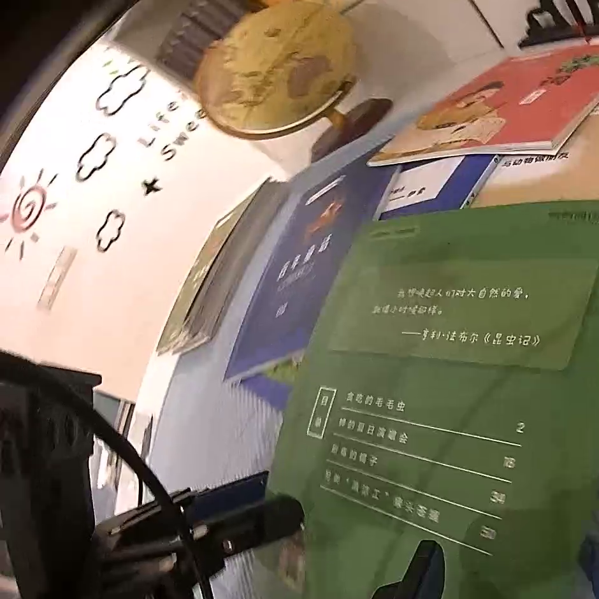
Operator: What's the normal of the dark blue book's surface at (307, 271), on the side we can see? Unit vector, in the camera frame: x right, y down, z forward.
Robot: x=-0.80, y=-0.47, z=-0.38
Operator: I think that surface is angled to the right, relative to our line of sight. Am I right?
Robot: No
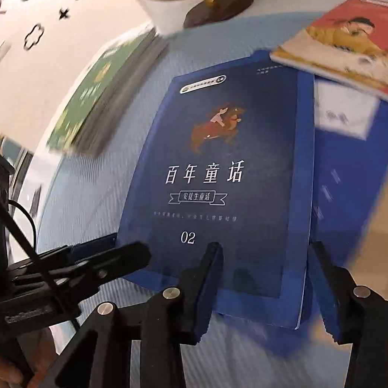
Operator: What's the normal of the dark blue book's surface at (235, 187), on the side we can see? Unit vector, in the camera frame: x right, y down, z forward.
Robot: x=-0.53, y=-0.35, z=-0.77
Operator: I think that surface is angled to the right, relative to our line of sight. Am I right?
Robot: No
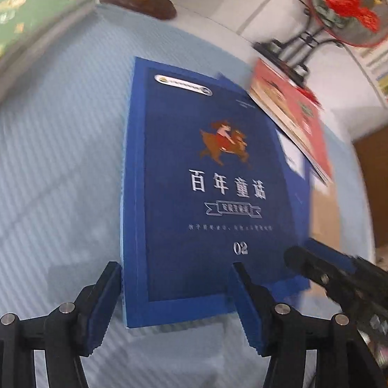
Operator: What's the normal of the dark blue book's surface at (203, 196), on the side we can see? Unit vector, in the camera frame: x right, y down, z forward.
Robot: x=0.44, y=-0.34, z=-0.83
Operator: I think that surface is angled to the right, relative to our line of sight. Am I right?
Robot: Yes
